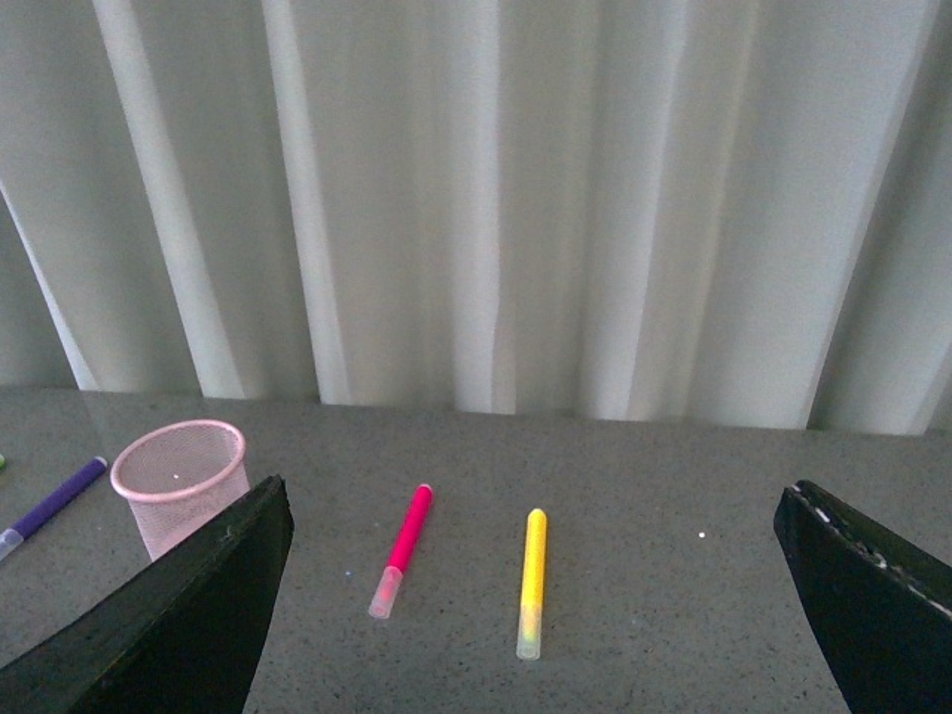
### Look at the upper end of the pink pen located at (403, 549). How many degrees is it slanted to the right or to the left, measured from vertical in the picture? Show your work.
Ends: upper (428, 485); lower (376, 618)
Result: 21 degrees right.

